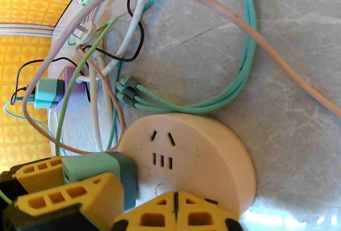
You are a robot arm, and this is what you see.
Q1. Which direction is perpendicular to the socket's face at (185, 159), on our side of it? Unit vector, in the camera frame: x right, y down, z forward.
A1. (-0.64, 0.05, -0.77)

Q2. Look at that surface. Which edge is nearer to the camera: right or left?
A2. right

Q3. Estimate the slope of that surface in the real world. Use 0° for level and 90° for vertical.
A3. 1 degree

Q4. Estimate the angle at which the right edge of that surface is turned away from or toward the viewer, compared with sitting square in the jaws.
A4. 39 degrees toward

